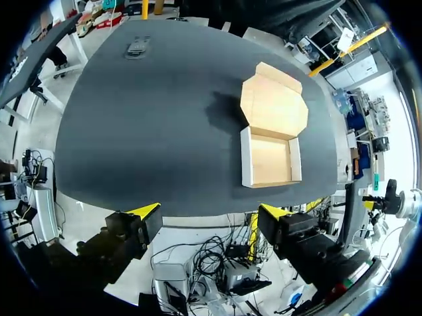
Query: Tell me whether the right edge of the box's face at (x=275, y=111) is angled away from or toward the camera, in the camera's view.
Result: away from the camera
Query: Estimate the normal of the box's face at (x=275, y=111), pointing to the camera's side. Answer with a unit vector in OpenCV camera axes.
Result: x=0.28, y=0.24, z=-0.93
